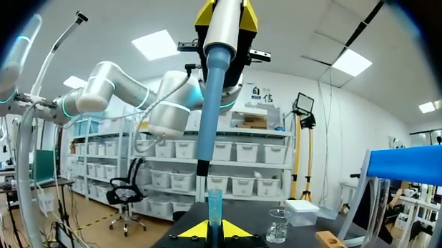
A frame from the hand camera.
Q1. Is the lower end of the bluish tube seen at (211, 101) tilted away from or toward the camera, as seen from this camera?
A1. toward the camera

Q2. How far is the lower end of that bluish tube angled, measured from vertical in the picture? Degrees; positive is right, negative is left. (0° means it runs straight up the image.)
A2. -9

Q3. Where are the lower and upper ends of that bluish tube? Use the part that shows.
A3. (203, 160) and (221, 44)

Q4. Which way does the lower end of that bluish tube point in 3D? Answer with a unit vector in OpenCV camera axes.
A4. x=-0.13, y=0.97, z=-0.19

